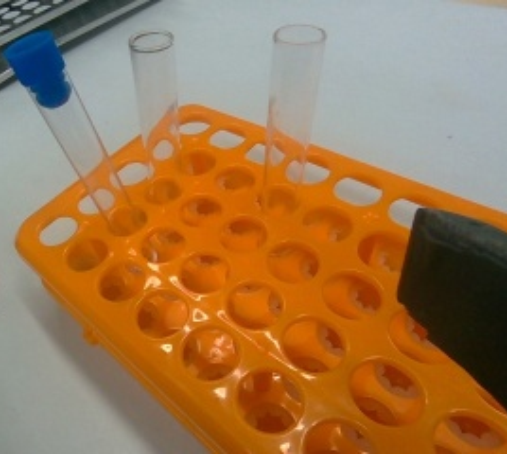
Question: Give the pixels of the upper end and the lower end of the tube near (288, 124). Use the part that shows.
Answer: (299, 25) and (278, 213)

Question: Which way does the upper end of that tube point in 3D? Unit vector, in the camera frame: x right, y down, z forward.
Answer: (0.03, -0.63, -0.78)

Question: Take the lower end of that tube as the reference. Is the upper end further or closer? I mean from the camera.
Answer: closer

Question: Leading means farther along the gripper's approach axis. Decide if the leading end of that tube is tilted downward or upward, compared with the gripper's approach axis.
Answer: down

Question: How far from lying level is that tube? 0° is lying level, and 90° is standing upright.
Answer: 86°

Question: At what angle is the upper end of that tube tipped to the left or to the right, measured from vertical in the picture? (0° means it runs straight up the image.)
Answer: 6° right

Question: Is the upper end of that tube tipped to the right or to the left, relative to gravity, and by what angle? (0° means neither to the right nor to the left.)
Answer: 4° right

